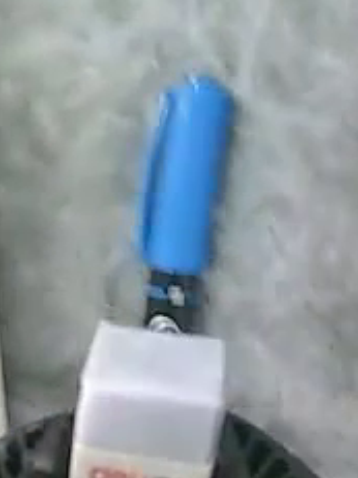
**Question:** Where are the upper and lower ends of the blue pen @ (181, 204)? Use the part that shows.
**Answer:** (197, 74) and (165, 331)

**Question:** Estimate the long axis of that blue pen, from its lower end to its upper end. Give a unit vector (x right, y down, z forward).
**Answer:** x=0.13, y=-0.99, z=0.00

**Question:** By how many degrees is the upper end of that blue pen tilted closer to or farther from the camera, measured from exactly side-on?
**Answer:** farther from the camera by 2 degrees

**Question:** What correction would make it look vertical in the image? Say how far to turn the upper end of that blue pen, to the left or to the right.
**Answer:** turn it to the left by 7 degrees

